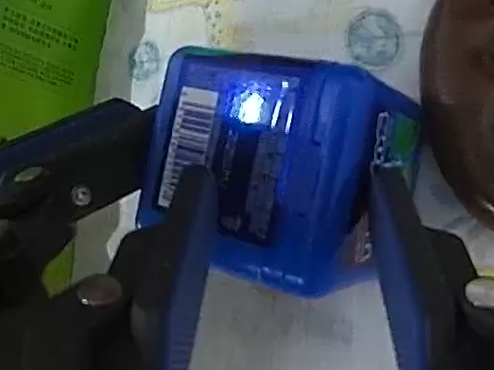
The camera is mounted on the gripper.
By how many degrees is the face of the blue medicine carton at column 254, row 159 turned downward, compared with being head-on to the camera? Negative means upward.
0
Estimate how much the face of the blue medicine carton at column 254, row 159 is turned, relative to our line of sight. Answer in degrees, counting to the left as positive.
33
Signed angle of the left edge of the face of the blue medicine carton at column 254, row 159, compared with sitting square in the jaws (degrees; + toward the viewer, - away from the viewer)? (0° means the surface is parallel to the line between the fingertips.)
-29
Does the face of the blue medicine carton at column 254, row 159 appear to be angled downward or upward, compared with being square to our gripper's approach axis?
up
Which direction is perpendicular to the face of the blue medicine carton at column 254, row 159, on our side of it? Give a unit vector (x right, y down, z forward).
x=-0.55, y=0.03, z=-0.83
